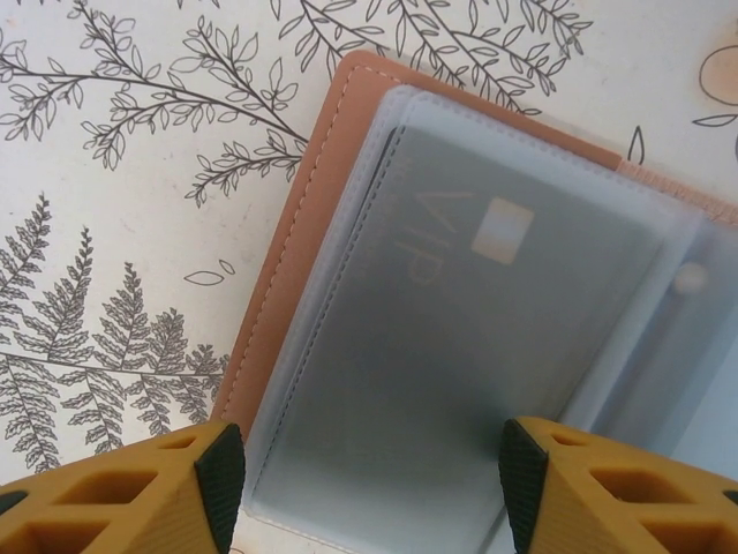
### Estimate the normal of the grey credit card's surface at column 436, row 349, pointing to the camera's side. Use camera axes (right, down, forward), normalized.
x=-0.04, y=0.22, z=-0.98

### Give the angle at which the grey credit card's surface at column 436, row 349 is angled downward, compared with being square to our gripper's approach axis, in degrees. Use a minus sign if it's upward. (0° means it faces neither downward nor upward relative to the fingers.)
-14

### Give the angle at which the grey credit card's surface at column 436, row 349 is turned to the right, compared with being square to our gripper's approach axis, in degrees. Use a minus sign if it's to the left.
-2

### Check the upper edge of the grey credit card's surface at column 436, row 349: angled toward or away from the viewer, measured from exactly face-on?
Toward the viewer.

